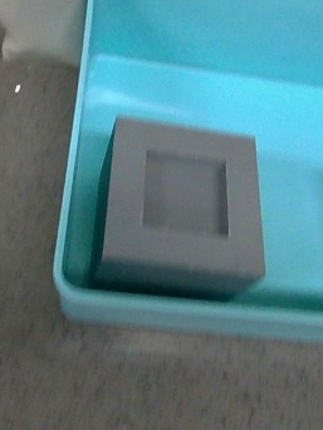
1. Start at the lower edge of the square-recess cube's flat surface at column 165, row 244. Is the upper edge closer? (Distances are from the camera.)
No.
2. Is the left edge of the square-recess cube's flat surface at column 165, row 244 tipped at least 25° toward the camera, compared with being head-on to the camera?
No.
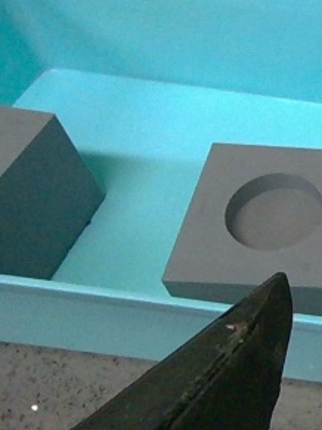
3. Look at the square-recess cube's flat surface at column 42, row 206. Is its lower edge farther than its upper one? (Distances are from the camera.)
Yes.
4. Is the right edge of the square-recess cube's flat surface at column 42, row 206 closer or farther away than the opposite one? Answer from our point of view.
Farther away.
